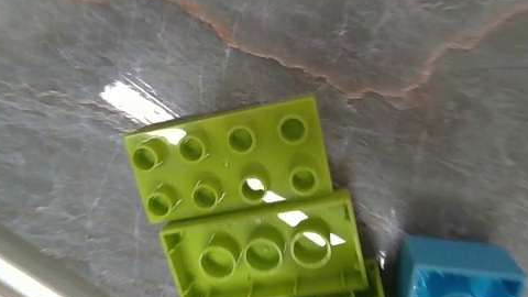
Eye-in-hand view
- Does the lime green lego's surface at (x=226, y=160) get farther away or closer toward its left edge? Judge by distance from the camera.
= Farther away.
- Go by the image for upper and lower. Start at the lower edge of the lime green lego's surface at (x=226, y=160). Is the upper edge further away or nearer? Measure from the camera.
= Nearer.
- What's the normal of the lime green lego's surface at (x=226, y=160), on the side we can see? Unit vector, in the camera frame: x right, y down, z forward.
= (-0.12, 0.27, -0.95)
